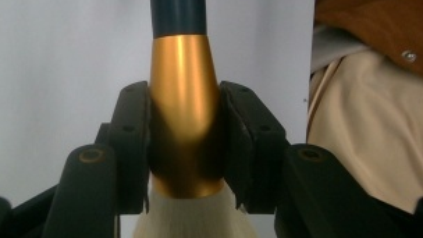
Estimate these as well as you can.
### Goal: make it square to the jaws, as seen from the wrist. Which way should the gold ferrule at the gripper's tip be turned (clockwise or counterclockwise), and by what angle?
Turn it clockwise by 2°.

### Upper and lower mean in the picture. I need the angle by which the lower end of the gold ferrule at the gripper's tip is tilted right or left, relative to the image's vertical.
Right by 2°.

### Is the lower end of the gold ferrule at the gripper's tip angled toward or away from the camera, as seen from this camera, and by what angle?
Away from the camera by 6°.

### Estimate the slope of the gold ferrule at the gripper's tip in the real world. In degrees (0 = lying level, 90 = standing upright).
14°.

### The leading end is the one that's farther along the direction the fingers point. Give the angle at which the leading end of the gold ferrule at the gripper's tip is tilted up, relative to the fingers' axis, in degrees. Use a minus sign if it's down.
73

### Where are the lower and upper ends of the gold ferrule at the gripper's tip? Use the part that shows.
(x=188, y=197) and (x=182, y=34)

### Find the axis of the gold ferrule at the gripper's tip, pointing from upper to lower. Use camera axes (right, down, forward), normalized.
x=0.03, y=0.99, z=0.11

